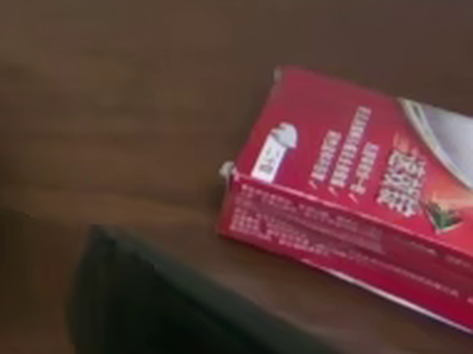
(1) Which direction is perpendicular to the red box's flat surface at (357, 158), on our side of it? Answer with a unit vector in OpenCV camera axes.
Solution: x=0.19, y=-0.73, z=-0.65
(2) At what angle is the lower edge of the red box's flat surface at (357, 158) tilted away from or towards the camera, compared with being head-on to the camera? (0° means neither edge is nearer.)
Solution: Towards by 51°.
